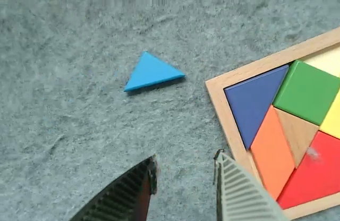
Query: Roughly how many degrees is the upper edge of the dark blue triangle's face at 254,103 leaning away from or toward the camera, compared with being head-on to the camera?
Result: 1° toward the camera.
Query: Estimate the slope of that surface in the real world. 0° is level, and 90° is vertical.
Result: 1°.
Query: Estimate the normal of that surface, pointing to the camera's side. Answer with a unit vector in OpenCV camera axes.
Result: (-0.08, 0.05, -1.00)
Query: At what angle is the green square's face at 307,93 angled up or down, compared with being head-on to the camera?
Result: 0°.
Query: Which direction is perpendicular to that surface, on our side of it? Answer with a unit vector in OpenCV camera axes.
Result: (-0.07, 0.05, -1.00)
